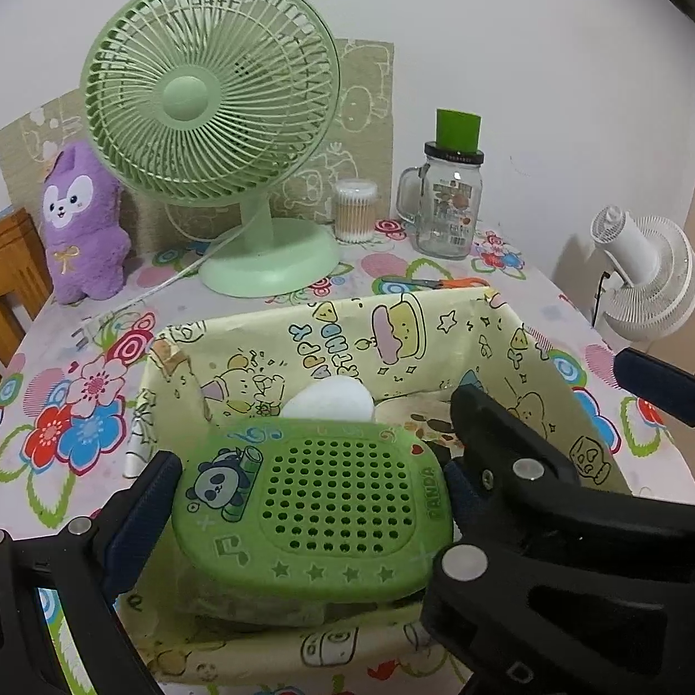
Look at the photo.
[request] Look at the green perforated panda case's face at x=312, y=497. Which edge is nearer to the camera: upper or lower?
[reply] The lower edge
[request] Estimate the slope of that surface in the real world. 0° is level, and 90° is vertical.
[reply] 4 degrees
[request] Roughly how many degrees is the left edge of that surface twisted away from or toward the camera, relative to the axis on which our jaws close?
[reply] 0 degrees
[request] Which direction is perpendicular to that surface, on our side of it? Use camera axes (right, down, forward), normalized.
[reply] x=0.08, y=-0.73, z=-0.68
